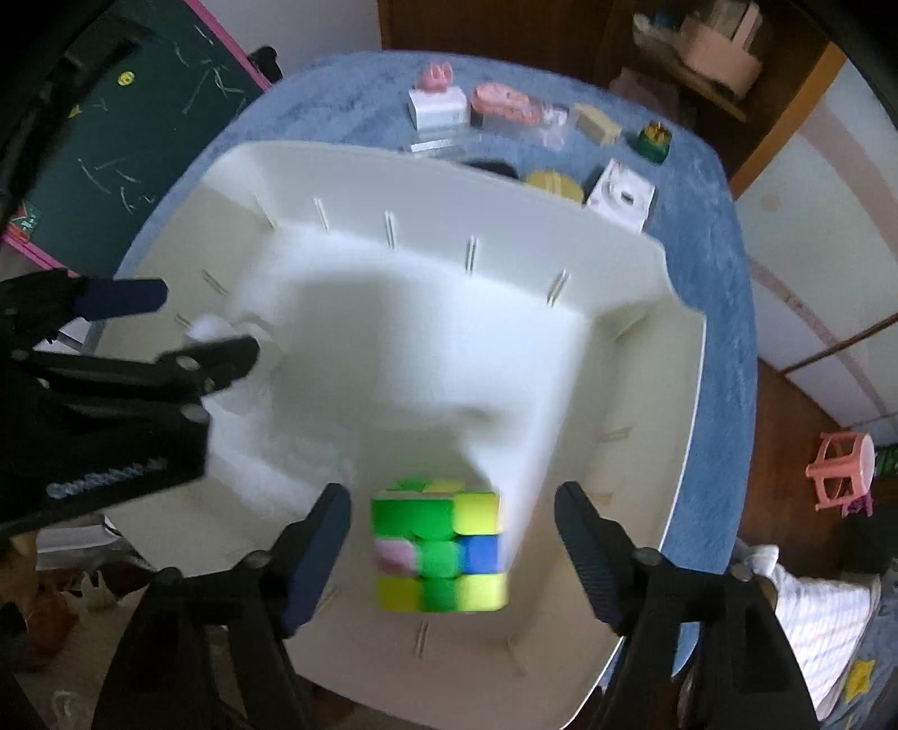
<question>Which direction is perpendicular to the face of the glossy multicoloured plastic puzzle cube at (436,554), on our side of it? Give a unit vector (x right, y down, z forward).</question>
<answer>x=-0.02, y=-0.31, z=-0.95</answer>
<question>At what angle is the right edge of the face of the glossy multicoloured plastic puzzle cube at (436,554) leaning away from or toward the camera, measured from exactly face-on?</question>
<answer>3° toward</answer>
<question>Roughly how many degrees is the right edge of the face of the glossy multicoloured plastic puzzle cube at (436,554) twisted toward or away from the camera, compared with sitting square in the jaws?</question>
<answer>1° toward</answer>
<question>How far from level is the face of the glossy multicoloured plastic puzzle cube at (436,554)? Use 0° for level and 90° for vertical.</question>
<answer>2°</answer>
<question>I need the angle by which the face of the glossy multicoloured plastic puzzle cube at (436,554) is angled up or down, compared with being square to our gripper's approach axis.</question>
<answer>27° up</answer>
